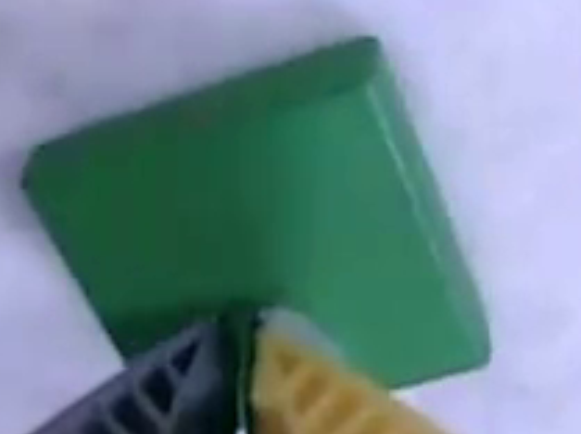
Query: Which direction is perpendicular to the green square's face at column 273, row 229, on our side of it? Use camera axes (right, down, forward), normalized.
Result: (-0.09, 0.58, -0.81)
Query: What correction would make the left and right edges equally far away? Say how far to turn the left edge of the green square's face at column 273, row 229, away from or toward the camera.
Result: turn it toward the camera by 7°
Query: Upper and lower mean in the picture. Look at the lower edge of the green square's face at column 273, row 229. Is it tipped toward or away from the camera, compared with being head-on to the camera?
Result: away from the camera
